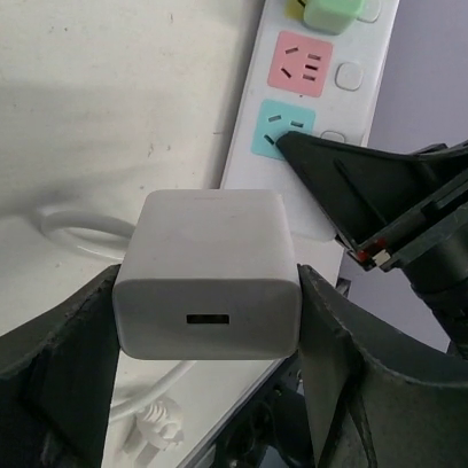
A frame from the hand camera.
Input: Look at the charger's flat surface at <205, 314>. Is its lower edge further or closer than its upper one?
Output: Further.
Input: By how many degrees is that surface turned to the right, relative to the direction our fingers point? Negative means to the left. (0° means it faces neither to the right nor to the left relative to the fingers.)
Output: -1
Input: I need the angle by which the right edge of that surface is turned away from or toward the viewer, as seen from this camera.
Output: 4° toward the viewer.
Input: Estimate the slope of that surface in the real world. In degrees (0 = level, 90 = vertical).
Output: 58°.
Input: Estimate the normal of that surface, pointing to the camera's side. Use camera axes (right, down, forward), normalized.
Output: (0.00, 0.48, -0.88)
